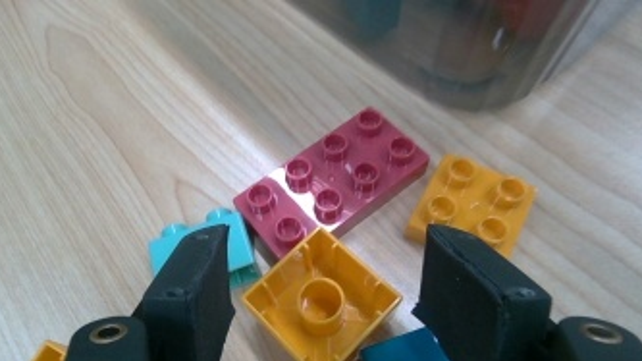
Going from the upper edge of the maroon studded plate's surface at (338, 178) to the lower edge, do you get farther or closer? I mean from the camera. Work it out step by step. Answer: Normal (right, down, forward): x=0.02, y=-0.52, z=-0.85
Result: closer
